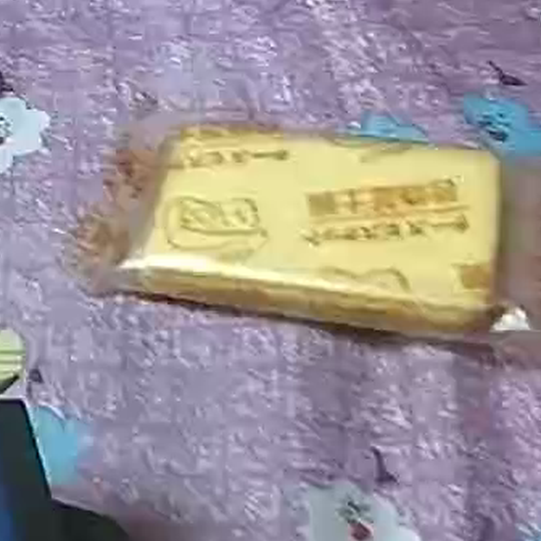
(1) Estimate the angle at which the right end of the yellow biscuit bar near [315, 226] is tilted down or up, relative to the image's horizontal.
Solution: 10° down
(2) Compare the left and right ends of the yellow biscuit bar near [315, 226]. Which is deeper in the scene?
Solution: Left
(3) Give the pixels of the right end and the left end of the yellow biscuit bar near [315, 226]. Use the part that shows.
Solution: [505, 260] and [123, 194]
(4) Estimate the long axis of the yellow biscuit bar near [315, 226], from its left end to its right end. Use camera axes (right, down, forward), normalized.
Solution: x=0.96, y=0.18, z=-0.22
